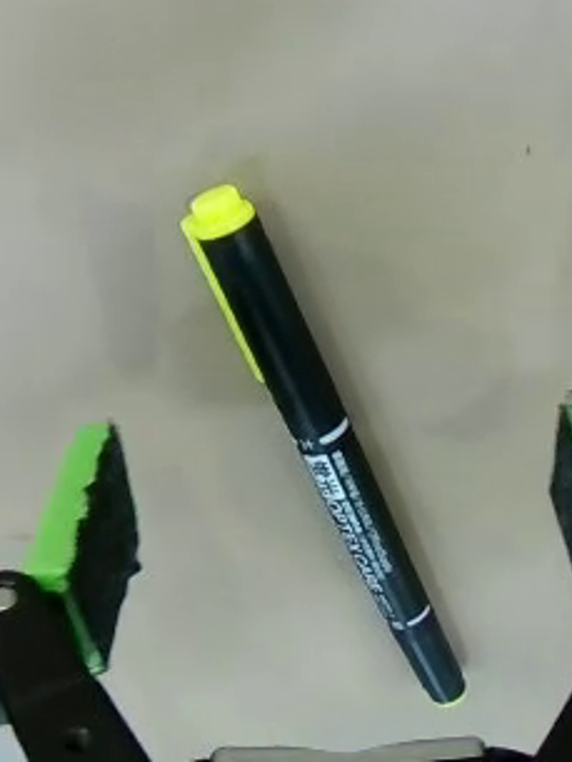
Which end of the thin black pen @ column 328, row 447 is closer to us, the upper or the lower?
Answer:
Upper.
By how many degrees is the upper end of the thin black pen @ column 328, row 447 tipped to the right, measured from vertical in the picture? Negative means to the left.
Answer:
-26
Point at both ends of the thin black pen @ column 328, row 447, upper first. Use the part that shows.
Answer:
column 208, row 190 and column 454, row 701
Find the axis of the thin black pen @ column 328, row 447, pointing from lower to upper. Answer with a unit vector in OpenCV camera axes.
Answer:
x=-0.38, y=-0.80, z=-0.47
